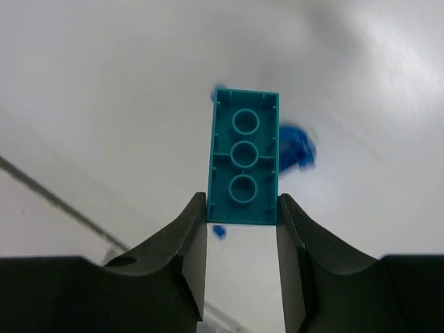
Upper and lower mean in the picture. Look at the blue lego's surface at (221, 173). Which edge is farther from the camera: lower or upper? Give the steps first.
Normal (right, down, forward): [-0.01, -0.27, -0.96]
Result: the upper edge

